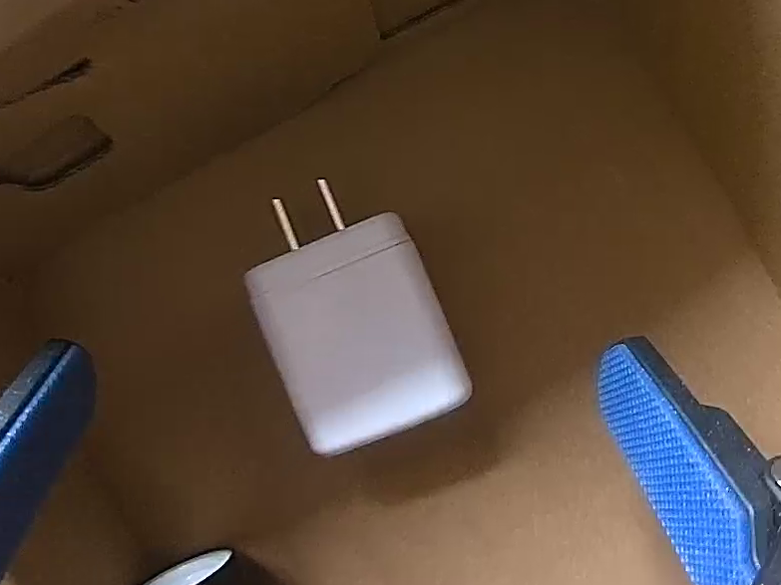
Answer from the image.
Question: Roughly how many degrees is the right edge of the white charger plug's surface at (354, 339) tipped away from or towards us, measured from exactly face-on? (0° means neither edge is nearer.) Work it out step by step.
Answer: Normal (right, down, forward): x=-0.02, y=0.03, z=-1.00
Result: towards by 5 degrees

